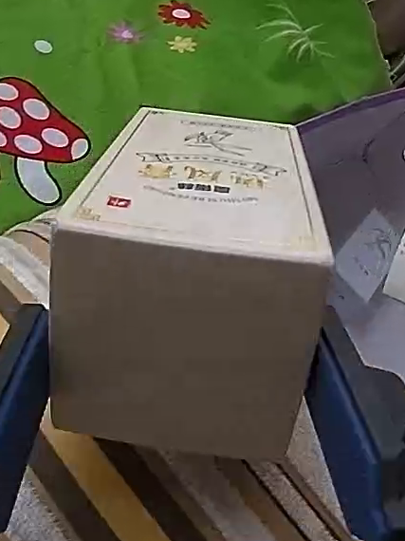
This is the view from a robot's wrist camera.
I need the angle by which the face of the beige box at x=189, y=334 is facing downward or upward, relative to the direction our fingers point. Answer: Upward by 2 deg
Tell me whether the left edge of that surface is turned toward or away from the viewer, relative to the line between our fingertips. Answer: Away from the viewer
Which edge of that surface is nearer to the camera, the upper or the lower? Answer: The upper edge
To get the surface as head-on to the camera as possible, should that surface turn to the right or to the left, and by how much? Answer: Turn it to the right by 7 deg
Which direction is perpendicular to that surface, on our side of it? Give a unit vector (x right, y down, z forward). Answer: [-0.09, 0.40, -0.91]
